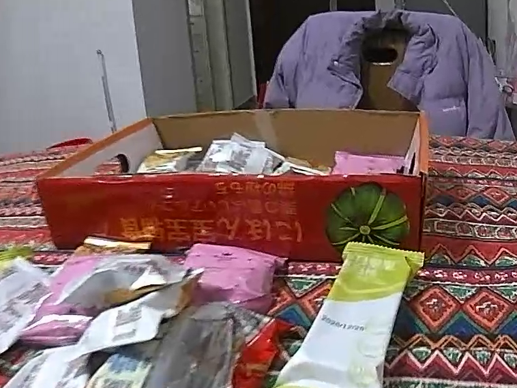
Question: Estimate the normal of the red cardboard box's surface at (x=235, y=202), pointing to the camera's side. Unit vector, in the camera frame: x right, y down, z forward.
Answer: x=-0.29, y=0.39, z=-0.87

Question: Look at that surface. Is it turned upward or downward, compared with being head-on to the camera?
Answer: down

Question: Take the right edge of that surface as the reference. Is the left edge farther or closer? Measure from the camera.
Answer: farther

